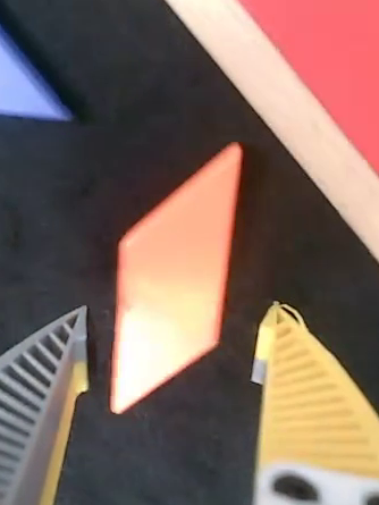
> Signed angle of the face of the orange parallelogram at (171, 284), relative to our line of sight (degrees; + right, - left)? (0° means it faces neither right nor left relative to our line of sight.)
-5
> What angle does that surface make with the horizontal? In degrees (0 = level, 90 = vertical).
3°
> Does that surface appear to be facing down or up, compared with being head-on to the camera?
Down
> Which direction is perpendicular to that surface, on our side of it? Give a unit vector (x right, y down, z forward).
(-0.04, 0.25, -0.97)
